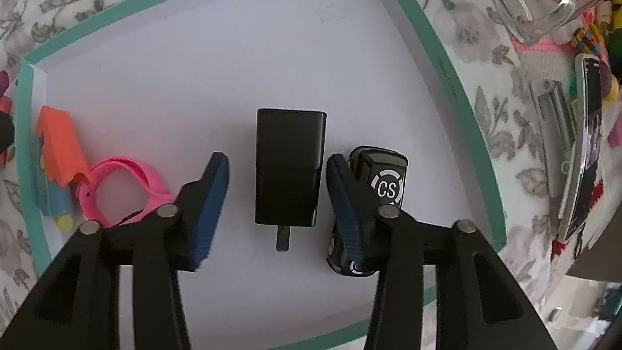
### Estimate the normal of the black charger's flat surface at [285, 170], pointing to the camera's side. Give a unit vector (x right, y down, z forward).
x=0.11, y=0.13, z=-0.99

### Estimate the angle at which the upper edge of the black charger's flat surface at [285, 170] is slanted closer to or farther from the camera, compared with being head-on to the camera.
closer by 6 degrees

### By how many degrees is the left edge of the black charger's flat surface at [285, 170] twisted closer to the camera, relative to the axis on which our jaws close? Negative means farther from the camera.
-1

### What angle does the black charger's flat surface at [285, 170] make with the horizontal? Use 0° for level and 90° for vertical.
9 degrees

